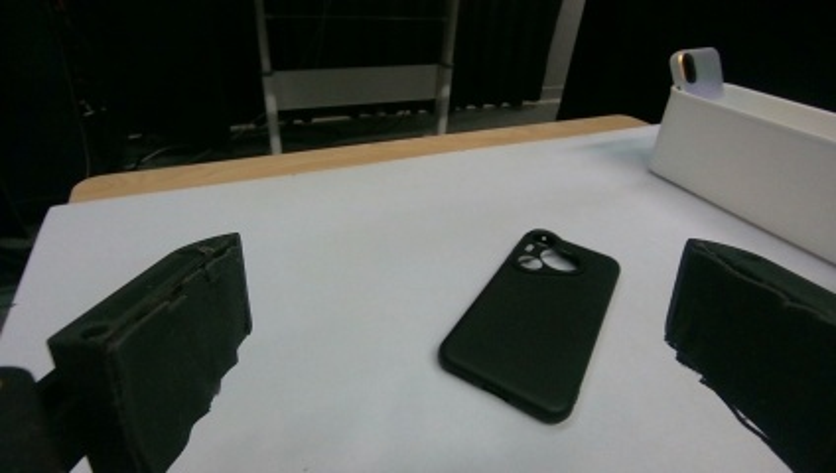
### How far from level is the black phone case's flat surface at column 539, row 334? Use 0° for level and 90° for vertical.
0°

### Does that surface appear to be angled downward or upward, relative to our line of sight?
upward

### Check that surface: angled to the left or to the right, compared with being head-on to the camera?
to the right

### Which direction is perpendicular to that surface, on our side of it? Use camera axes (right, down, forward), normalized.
[0.07, -0.82, -0.56]

